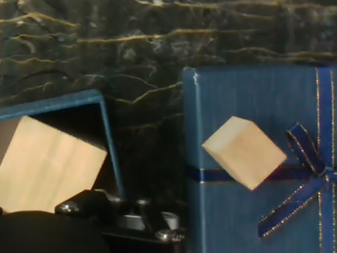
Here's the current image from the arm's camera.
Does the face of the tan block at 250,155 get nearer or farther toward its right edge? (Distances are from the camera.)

farther

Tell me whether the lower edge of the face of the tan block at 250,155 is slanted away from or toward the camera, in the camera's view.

away

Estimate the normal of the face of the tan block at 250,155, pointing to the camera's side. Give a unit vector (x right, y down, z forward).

(0.20, 0.10, -0.98)

